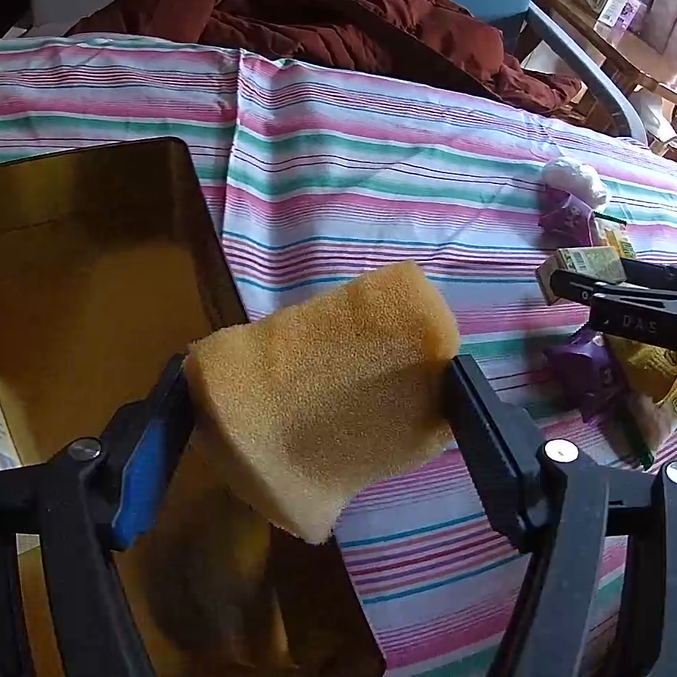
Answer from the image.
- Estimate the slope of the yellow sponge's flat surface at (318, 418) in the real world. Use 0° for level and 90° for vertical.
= 20 deg.
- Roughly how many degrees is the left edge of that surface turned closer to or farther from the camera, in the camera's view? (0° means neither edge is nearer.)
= Closer to the camera by 19 deg.
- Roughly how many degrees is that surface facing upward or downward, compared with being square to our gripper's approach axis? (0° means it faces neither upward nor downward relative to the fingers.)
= Upward by 35 deg.
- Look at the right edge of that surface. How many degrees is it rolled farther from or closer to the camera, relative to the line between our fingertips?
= Farther from the camera by 18 deg.
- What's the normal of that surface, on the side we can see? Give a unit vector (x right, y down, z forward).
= [0.36, -0.11, -0.93]
